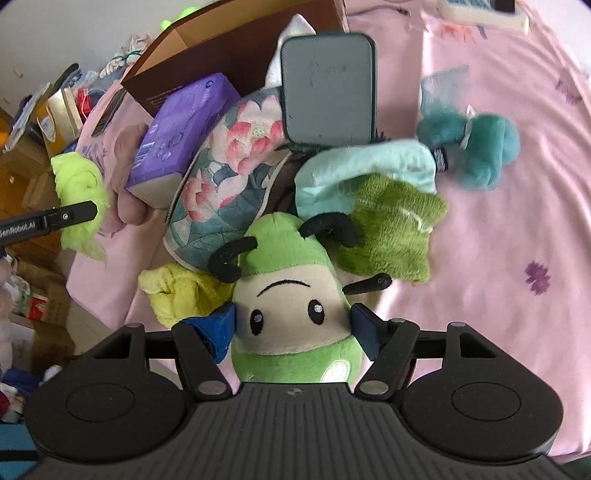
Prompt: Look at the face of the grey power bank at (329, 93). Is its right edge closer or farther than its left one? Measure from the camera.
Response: closer

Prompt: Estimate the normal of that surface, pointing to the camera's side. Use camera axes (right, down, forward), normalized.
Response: [-0.49, 0.52, -0.70]

